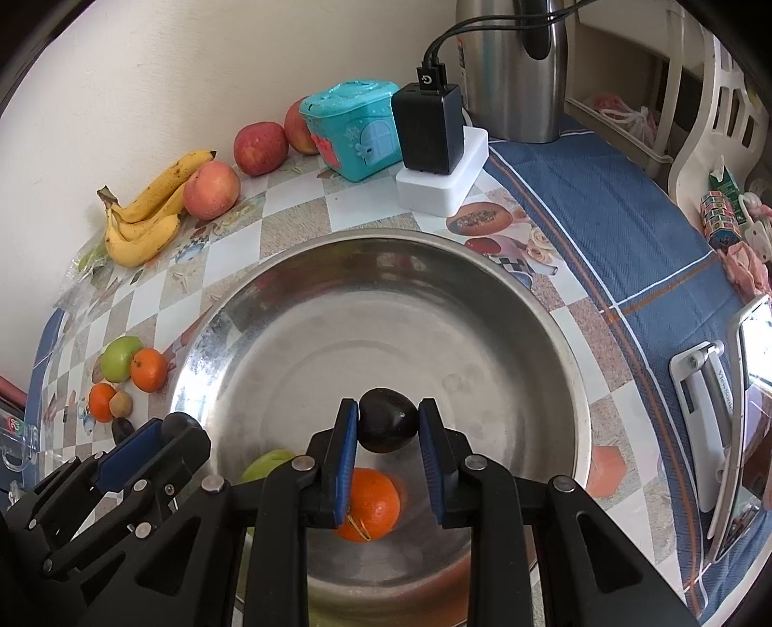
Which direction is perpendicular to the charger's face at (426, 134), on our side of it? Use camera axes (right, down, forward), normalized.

[-0.41, 0.83, -0.37]

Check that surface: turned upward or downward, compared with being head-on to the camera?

down

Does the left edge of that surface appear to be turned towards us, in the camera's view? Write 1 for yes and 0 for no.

0

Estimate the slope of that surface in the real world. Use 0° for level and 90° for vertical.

88 deg

